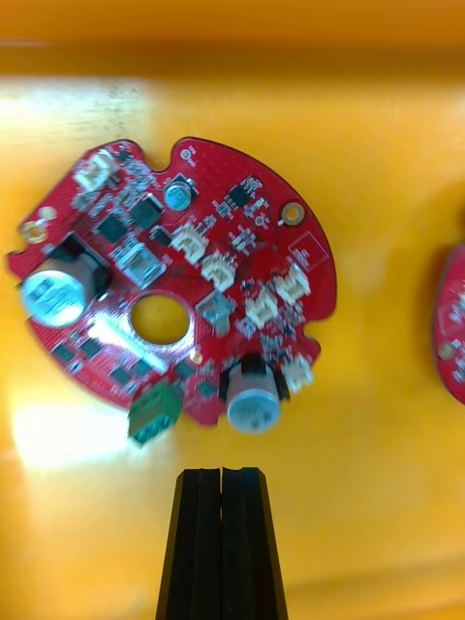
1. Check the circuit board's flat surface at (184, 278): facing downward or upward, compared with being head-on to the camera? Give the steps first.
Normal (right, down, forward): x=0.06, y=0.45, z=-0.89
Result: Down
